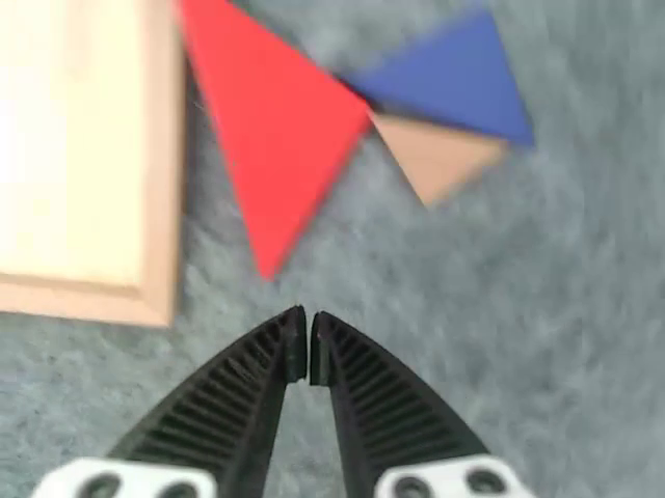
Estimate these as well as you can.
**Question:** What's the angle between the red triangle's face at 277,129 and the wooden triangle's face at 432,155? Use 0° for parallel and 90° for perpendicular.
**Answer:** 3°

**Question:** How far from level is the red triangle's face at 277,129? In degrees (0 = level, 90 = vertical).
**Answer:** 2°

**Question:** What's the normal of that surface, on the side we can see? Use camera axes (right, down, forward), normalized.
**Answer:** (0.17, 0.29, -0.94)

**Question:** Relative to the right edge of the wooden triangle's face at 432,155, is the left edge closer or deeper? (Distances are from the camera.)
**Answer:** closer

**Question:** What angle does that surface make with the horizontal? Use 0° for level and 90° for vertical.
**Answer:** 1°

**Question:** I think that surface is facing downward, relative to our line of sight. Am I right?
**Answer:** yes

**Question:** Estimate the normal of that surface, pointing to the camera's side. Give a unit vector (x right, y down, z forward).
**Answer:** (0.13, 0.33, -0.94)

